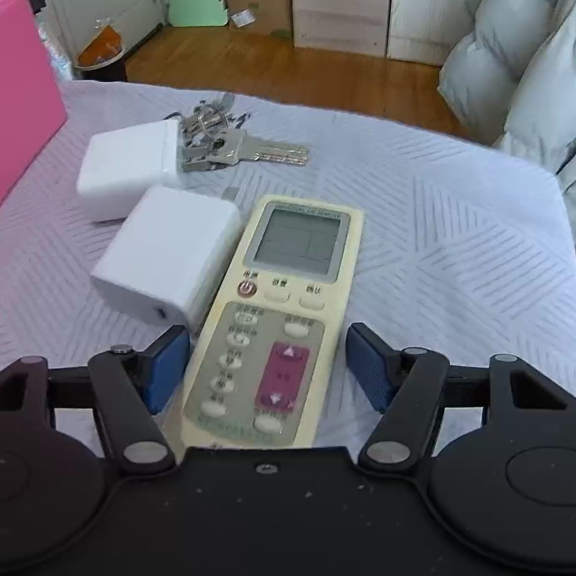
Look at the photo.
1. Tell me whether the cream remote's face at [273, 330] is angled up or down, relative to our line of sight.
Up.
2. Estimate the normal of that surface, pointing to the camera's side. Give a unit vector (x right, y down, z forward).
[-0.03, -0.55, -0.84]
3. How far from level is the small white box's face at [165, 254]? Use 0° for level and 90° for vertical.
1°.
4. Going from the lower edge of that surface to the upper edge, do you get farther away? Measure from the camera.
Yes.
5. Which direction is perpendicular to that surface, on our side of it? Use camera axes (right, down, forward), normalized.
[0.00, -0.51, -0.86]
